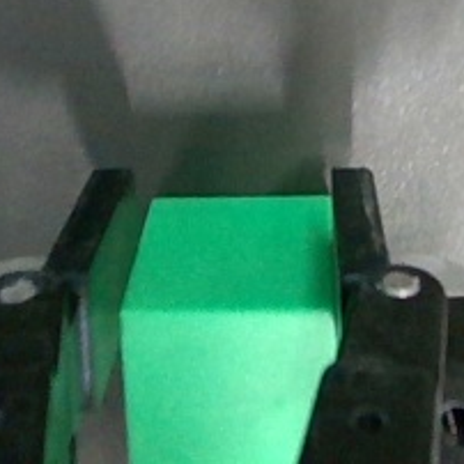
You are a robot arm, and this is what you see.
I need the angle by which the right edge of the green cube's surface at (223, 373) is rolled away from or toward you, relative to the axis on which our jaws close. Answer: toward me by 2 degrees
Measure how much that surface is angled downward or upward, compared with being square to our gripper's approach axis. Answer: downward by 3 degrees
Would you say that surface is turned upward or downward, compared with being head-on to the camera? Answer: downward
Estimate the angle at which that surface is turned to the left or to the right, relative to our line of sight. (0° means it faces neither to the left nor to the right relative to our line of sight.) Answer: to the left by 7 degrees
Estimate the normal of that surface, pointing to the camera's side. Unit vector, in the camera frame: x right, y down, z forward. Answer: x=-0.09, y=0.46, z=-0.88
